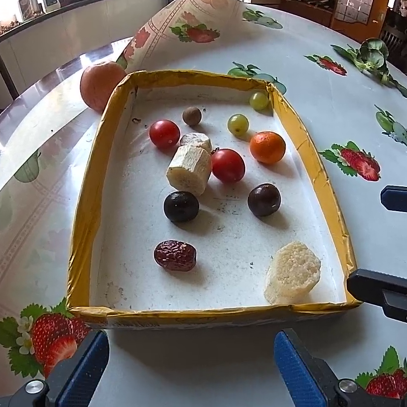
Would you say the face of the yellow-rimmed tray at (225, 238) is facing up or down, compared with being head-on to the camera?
up
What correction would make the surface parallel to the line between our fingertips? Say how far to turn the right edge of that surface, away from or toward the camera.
0 degrees
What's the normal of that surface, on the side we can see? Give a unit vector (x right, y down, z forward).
(0.05, -0.63, -0.78)
